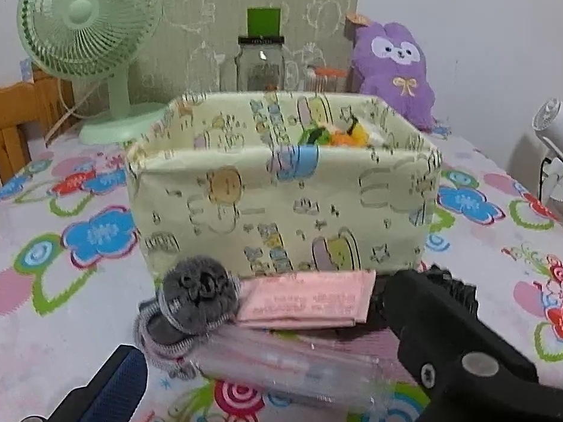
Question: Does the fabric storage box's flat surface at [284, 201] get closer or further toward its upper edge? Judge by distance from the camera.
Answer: Closer

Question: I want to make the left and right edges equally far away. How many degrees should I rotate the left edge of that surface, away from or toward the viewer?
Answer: Turn it 6° away from the viewer

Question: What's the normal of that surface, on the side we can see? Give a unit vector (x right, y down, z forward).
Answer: x=0.08, y=0.51, z=-0.85

